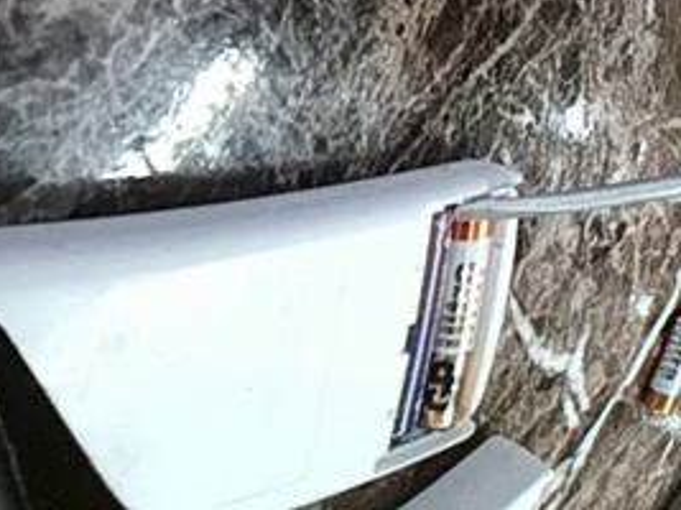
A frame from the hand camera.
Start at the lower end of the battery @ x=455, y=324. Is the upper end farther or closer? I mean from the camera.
Closer
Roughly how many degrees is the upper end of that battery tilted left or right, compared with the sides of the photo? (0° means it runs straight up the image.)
Right by 11°
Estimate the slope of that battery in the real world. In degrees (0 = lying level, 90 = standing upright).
2°
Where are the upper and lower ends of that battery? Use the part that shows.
x=474, y=219 and x=431, y=429
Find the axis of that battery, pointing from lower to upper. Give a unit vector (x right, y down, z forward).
(0.10, -0.94, -0.32)
